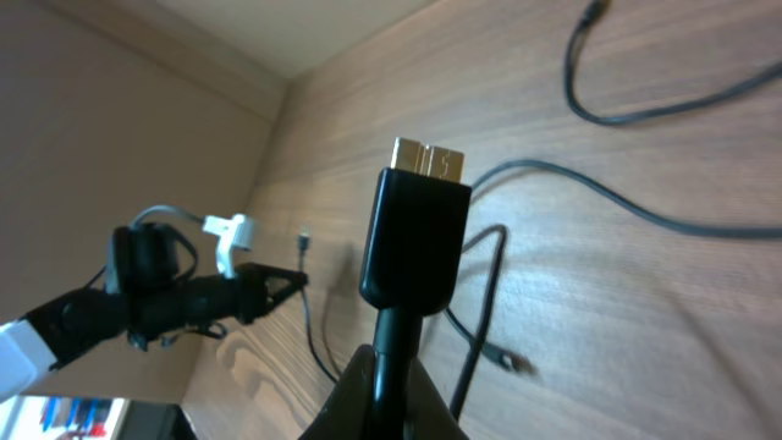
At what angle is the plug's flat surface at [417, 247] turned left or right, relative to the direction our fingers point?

Right by 8 degrees

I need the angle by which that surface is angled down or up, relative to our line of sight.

Up by 2 degrees

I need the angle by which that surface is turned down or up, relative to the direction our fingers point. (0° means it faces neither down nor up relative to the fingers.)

Up by 30 degrees

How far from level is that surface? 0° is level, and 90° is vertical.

58 degrees

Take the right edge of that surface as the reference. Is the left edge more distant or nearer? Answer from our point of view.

Nearer

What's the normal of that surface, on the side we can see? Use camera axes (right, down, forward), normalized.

x=0.13, y=-0.09, z=-0.99

